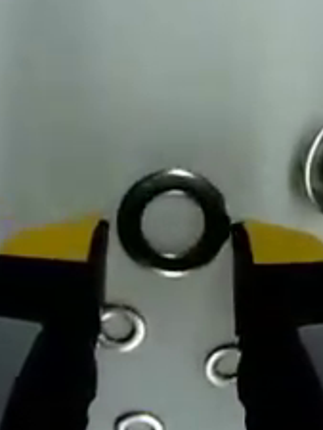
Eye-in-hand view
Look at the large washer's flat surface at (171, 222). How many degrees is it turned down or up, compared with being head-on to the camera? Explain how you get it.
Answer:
Normal (right, down, forward): [0.00, 0.20, -0.98]
Result: down by 13 degrees
